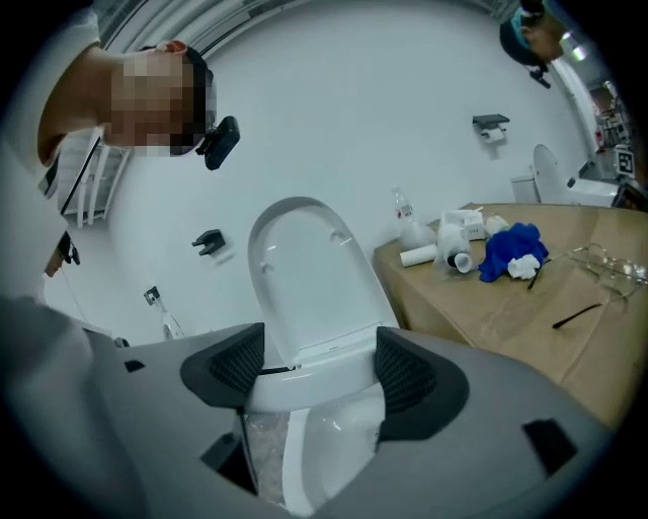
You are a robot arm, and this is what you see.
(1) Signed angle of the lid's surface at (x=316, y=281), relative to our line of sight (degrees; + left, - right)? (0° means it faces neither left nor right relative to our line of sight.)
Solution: 10
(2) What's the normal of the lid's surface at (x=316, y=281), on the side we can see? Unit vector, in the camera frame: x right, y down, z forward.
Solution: (-0.12, 0.06, -0.99)
